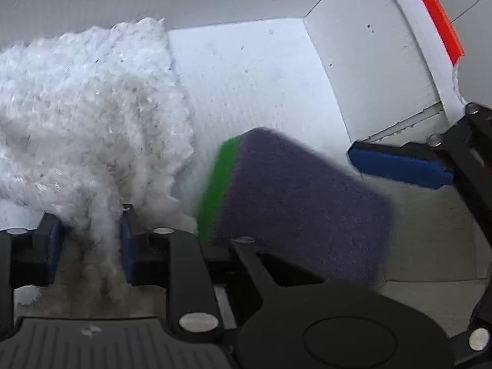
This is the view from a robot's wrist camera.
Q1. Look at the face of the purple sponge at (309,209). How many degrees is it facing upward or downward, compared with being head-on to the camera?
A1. Upward by 4°.

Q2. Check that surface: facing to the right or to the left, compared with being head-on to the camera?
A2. To the right.

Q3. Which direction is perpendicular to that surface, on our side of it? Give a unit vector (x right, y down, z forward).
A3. (0.43, -0.12, -0.90)

